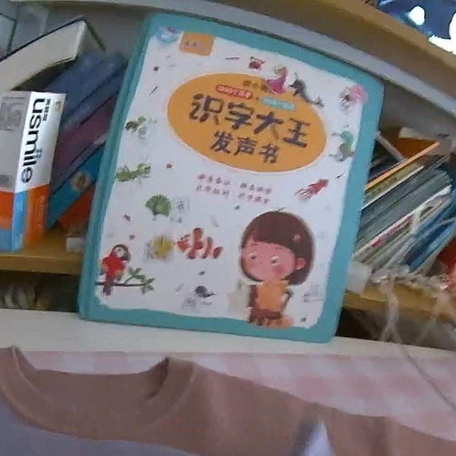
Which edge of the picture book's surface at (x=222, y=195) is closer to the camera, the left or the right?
Left.
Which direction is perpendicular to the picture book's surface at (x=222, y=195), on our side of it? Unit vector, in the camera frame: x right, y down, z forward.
x=0.24, y=-0.01, z=-0.97
